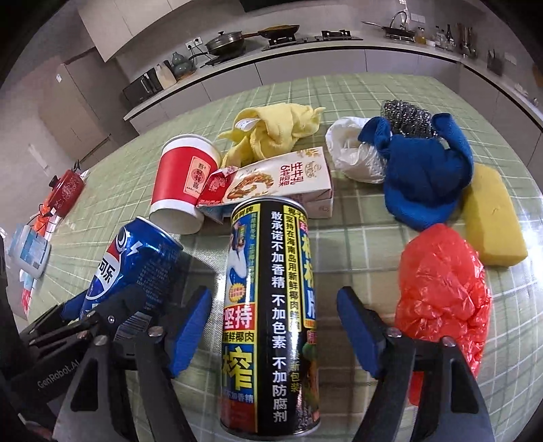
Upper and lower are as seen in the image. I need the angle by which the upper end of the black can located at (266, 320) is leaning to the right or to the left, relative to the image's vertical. 1 degree left
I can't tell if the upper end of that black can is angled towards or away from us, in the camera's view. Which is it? away
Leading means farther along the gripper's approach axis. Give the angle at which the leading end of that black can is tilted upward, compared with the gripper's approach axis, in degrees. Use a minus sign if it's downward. 45
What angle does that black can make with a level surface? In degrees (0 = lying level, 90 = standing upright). 1 degree
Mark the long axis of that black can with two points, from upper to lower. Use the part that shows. (265, 196) and (270, 439)
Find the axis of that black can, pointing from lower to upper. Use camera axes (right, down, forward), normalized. (-0.02, -0.82, 0.57)
